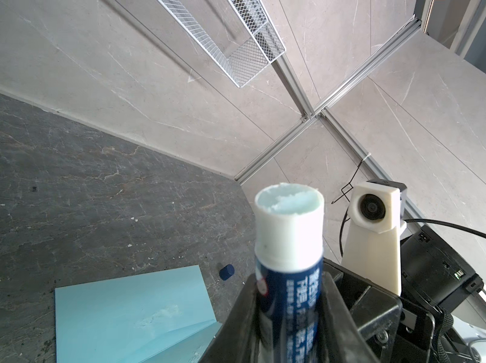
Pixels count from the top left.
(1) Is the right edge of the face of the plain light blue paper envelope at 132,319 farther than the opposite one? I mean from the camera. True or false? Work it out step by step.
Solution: Normal (right, down, forward): x=0.71, y=-0.61, z=-0.35
Result: True.
